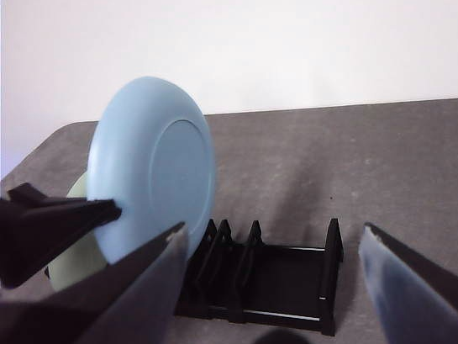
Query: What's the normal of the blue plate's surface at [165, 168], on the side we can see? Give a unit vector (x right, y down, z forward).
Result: [0.89, 0.05, -0.45]
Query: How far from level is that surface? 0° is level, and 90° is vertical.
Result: 89 degrees
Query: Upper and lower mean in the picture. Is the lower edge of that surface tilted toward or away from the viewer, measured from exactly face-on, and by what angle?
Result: Away by 4 degrees
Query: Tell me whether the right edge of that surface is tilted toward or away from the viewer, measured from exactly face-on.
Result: Away
